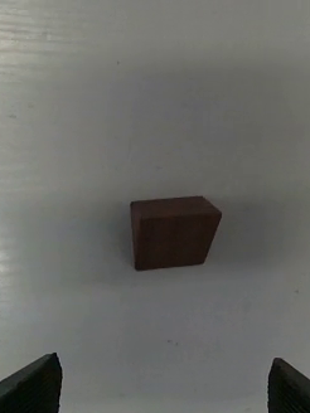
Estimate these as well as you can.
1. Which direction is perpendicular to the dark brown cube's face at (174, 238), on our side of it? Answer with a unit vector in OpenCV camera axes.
[0.15, 0.80, -0.58]
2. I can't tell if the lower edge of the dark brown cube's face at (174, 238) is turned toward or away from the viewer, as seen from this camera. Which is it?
away
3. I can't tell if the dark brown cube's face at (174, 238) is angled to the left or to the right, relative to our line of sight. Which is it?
right
